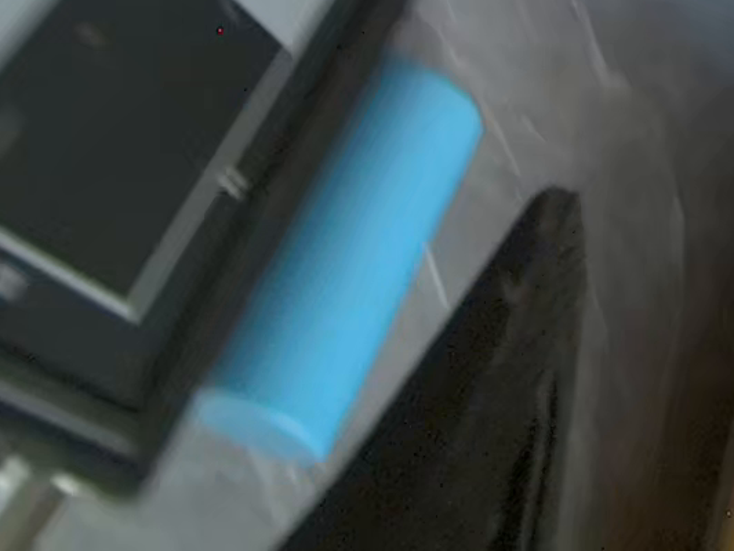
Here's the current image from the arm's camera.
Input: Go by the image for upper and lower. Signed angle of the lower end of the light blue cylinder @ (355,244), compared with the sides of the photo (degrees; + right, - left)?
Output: -25
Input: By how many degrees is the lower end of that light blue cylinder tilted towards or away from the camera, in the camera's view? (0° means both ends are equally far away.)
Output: 15 deg towards the camera
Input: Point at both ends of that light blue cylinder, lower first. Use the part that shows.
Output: (257,451) and (435,74)
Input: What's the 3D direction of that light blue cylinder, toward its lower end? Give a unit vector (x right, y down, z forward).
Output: [-0.37, 0.90, -0.23]
